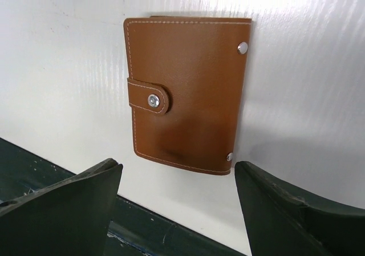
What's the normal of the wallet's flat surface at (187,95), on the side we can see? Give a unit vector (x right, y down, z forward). [-0.40, 0.33, -0.85]
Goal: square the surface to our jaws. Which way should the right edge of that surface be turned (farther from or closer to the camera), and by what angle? Turn it farther from the camera by 23°.
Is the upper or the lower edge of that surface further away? Lower.
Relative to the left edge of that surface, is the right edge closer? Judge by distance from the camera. Yes.
